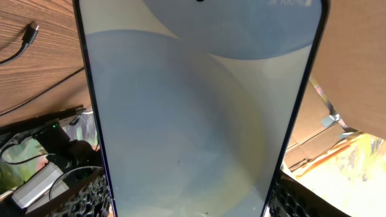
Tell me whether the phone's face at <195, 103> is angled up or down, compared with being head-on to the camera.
down

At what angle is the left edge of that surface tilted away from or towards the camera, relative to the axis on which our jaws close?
away from the camera by 2 degrees

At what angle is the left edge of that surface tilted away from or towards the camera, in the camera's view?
away from the camera by 2 degrees

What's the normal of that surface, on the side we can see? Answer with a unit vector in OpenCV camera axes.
x=-0.05, y=0.39, z=-0.92

